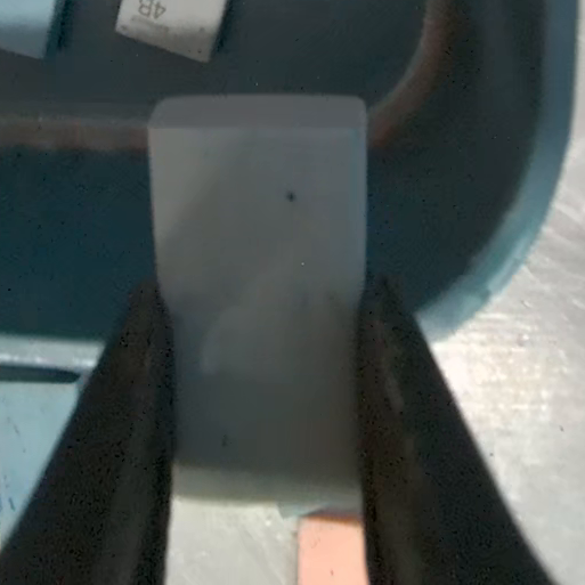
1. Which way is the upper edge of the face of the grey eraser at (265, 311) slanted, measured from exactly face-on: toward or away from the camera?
toward
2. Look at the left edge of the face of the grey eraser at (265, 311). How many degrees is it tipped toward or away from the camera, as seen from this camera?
2° away
